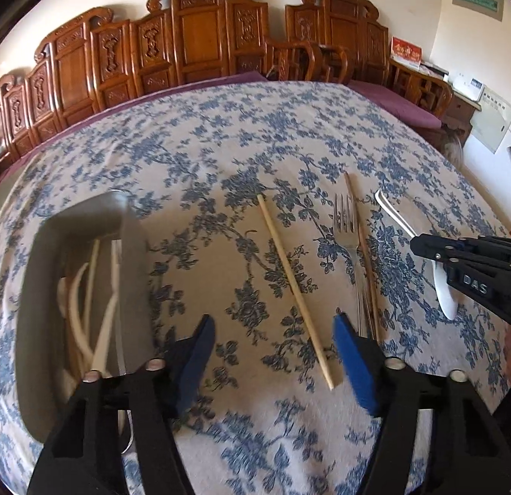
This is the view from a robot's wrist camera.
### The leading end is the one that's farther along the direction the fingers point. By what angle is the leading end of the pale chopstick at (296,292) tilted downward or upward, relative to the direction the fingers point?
43 degrees up

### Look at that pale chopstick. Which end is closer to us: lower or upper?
Lower

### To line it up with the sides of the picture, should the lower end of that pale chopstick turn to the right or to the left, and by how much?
Turn it 21 degrees left

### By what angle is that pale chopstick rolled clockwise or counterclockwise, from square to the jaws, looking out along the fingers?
25 degrees CCW

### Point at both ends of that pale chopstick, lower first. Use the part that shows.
(333,389) and (258,194)

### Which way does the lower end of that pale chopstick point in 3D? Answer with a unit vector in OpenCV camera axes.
(0.25, 0.79, -0.56)

